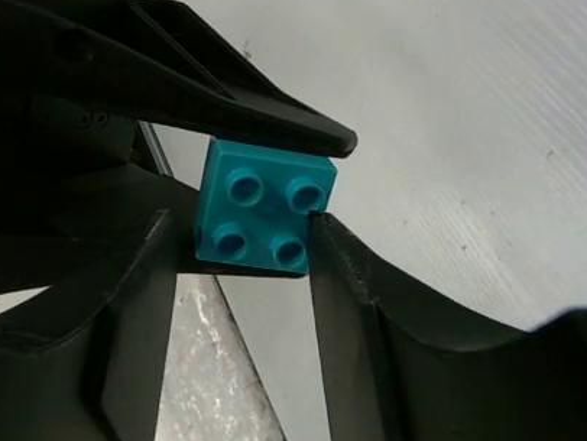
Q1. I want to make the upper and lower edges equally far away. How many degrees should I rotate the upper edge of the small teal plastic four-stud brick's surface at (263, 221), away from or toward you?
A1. Turn it 28 degrees away from me

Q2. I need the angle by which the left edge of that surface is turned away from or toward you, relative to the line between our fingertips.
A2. 3 degrees toward me

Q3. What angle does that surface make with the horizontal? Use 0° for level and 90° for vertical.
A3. 57 degrees

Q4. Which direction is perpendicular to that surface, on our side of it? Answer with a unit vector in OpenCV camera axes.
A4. x=0.13, y=0.46, z=-0.88

